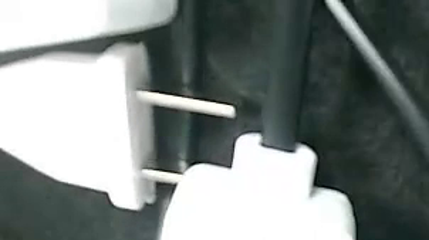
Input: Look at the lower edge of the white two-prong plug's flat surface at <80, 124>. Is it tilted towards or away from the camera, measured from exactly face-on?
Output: Away.
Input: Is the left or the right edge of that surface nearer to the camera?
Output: Right.
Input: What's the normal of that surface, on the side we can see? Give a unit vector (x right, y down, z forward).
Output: (-0.33, 0.26, -0.91)
